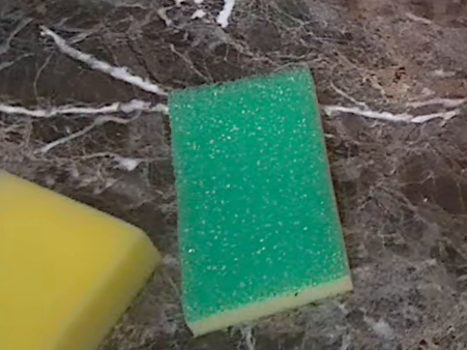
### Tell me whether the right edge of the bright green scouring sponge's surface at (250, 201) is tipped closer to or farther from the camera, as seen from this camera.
Closer to the camera.

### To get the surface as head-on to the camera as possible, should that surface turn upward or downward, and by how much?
Turn it downward by 26 degrees.

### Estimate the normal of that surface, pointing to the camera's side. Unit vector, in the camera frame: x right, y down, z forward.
(-0.18, -0.46, -0.87)

